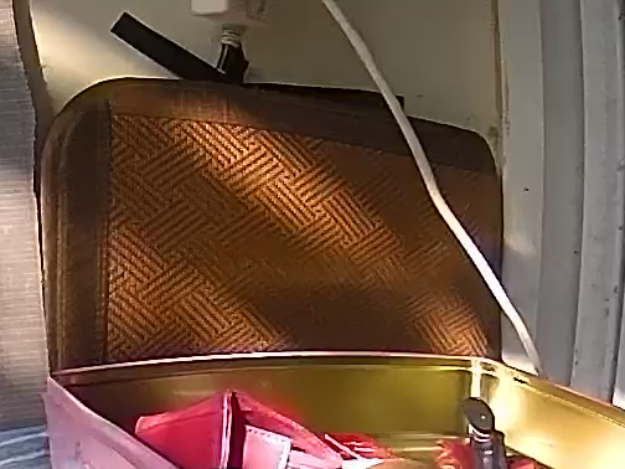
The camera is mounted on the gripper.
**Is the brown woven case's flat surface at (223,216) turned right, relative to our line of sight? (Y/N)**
Y

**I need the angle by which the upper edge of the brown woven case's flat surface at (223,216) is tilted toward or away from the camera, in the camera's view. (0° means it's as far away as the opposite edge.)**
toward the camera by 2 degrees

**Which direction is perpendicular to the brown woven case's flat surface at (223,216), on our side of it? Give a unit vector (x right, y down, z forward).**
[0.54, 0.06, -0.84]

